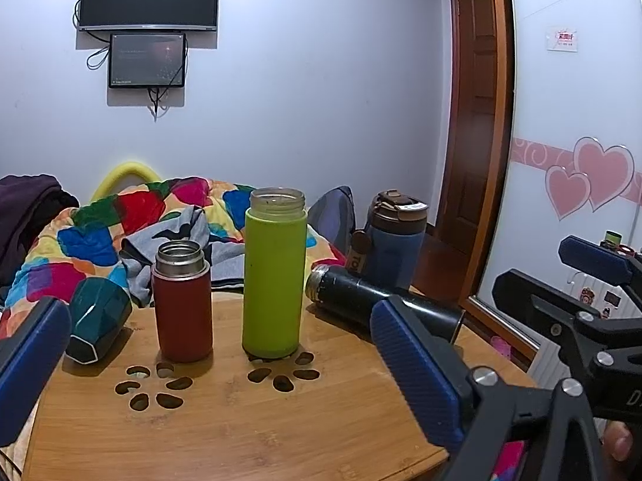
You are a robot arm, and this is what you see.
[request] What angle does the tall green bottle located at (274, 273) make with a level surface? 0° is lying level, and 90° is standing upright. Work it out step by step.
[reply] Ends: lower (269, 358); upper (278, 188)
Axis, upper to lower (right, down, forward): (-0.07, 0.95, 0.32)
Up: (0.08, -0.92, -0.37)
Result: 86 degrees
